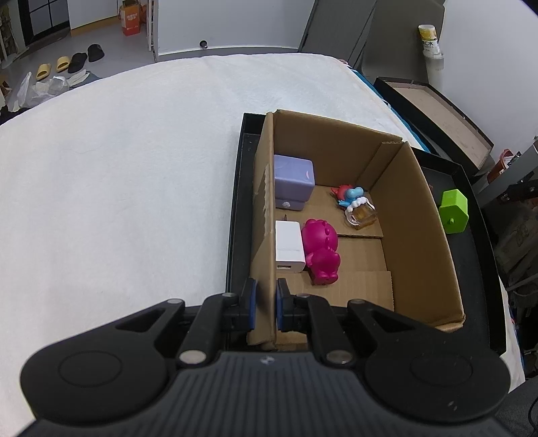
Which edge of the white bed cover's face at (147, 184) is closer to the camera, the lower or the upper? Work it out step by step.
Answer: Normal (right, down, forward): (0.19, -0.48, -0.85)
Result: lower
